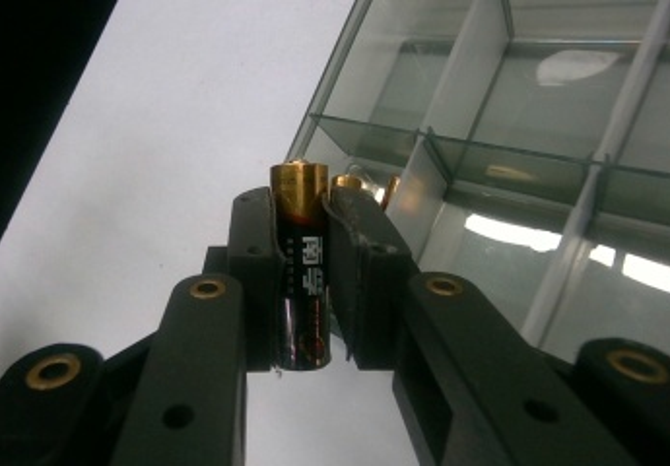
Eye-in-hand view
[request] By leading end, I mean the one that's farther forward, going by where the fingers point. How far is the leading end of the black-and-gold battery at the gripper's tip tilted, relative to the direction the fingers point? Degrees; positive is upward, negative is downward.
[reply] 66
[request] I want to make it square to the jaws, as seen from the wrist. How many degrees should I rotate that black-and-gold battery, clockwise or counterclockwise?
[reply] Turn it 2° clockwise.
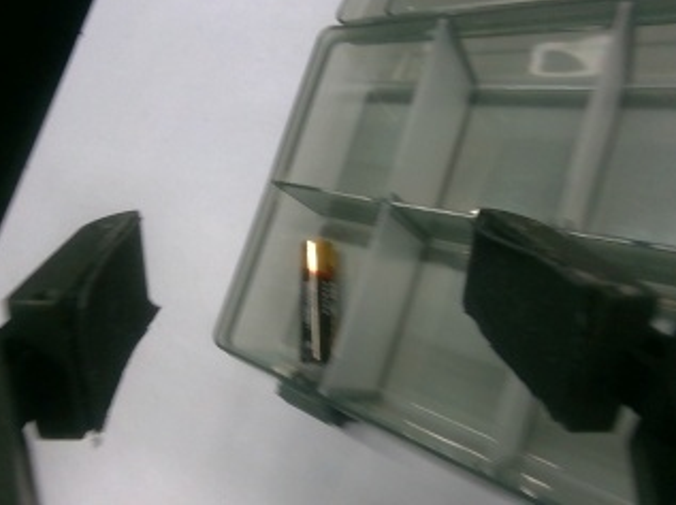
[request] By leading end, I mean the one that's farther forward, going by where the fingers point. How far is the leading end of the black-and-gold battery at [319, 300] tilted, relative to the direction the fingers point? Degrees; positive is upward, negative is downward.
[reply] 60
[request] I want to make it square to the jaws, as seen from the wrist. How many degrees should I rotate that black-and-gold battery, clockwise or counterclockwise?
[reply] Turn it 2° counterclockwise.
